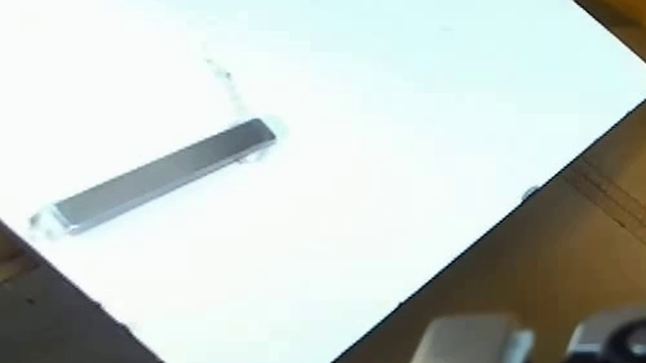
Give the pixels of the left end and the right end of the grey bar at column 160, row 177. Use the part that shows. column 32, row 234 and column 273, row 126
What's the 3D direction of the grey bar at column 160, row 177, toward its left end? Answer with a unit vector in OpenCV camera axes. (-0.77, 0.45, -0.44)
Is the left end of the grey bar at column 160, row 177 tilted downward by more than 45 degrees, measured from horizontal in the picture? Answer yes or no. no
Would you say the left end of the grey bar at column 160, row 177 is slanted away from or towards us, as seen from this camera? towards
